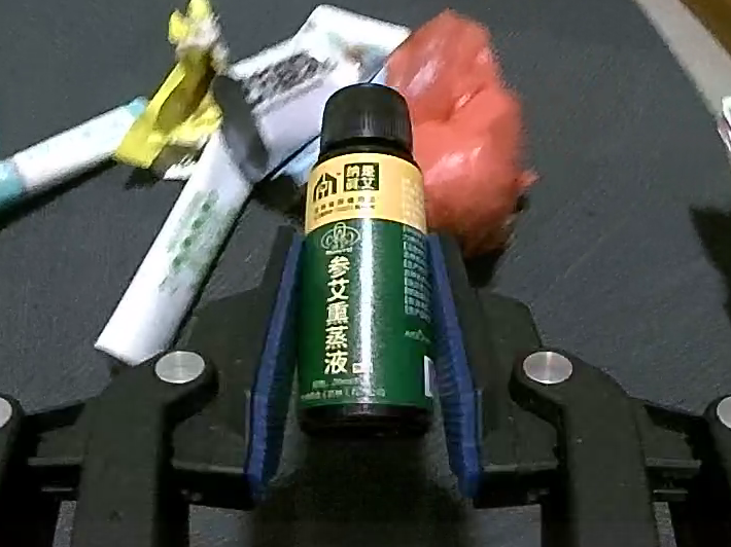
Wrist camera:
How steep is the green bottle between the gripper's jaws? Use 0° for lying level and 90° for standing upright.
8 degrees

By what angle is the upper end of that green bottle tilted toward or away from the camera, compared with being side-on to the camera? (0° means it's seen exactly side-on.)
28 degrees away from the camera

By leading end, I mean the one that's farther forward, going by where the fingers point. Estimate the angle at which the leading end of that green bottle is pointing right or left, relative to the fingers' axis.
4 degrees right

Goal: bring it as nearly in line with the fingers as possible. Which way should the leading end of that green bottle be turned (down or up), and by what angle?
turn it 34 degrees down

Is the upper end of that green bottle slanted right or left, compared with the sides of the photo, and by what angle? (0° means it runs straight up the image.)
4 degrees right

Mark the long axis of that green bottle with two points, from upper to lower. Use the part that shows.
(376, 84) and (353, 436)

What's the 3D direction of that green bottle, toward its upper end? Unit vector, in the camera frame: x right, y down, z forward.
x=0.06, y=-0.91, z=0.41

